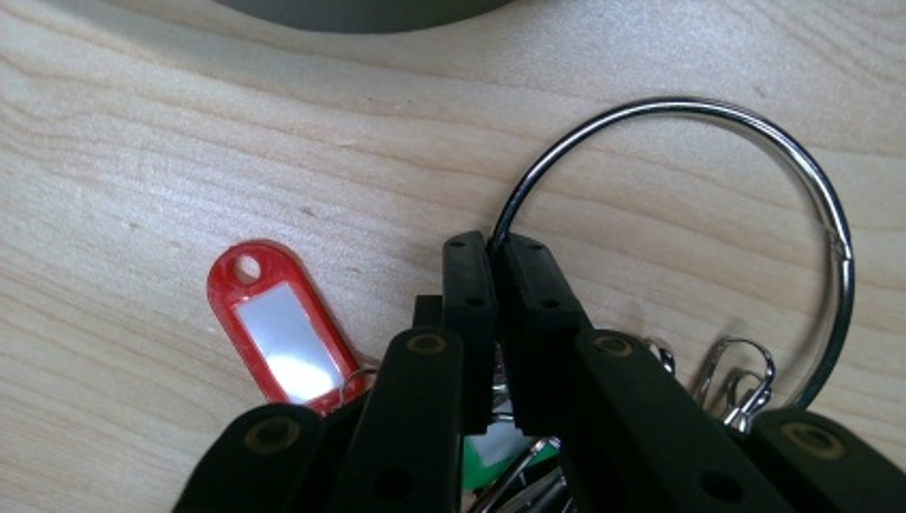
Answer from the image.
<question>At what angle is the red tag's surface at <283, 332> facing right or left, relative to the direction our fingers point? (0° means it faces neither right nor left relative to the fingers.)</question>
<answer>4° right</answer>
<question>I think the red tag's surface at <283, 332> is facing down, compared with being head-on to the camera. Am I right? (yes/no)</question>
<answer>yes</answer>
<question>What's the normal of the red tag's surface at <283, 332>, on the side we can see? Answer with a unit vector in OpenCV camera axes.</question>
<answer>(0.08, 0.21, -0.97)</answer>
